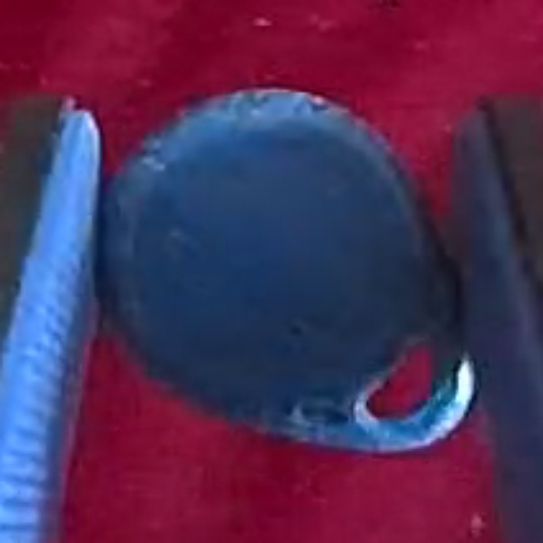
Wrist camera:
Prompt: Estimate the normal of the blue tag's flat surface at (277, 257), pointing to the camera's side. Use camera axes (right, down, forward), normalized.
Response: [0.04, 0.07, -1.00]

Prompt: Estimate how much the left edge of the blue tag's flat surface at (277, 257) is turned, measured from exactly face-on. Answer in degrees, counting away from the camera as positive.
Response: -3

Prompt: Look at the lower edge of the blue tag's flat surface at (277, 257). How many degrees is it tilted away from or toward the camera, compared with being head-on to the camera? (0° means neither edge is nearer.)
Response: away by 3 degrees

